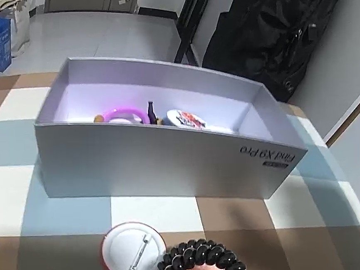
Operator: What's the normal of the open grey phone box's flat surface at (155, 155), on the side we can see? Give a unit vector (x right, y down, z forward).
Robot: (0.15, 0.63, -0.76)
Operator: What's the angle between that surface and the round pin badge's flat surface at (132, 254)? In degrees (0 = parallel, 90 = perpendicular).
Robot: 90 deg.
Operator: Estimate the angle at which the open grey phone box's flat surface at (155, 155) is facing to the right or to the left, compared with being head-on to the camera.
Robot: To the right by 8 deg.
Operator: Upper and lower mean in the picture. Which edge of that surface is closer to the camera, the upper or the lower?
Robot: The upper edge.
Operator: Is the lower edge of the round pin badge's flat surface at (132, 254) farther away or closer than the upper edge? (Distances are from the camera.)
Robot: Closer.
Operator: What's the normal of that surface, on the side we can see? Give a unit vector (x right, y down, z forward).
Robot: (0.24, -0.77, -0.59)
